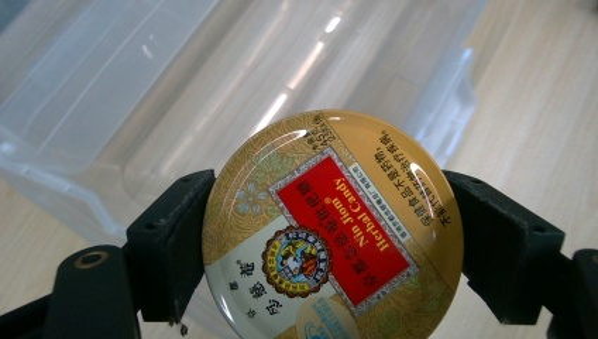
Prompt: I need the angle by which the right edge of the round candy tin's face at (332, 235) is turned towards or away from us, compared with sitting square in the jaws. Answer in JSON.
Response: {"direction": "towards", "degrees": 2}

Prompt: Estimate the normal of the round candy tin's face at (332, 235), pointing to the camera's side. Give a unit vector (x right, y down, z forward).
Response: [-0.03, -0.10, -0.99]

